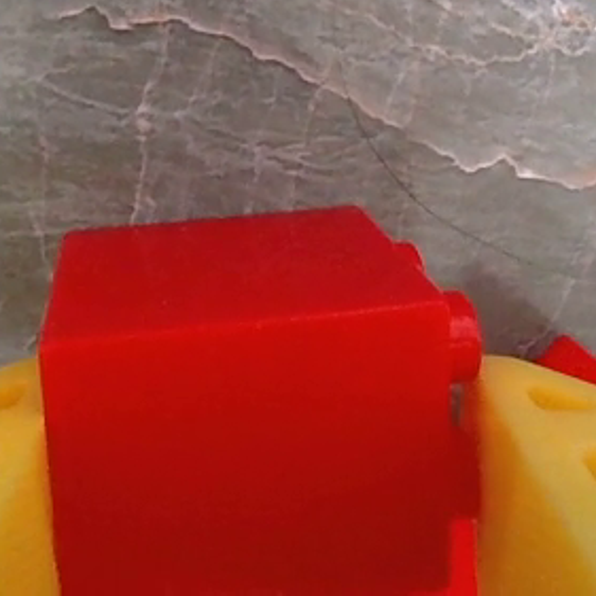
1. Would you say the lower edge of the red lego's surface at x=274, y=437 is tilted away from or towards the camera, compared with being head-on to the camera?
away
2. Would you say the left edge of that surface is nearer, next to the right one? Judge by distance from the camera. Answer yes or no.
yes
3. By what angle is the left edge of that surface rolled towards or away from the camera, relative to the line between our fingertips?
10° towards
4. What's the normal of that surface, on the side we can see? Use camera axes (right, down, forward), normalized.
(0.19, 0.34, -0.92)
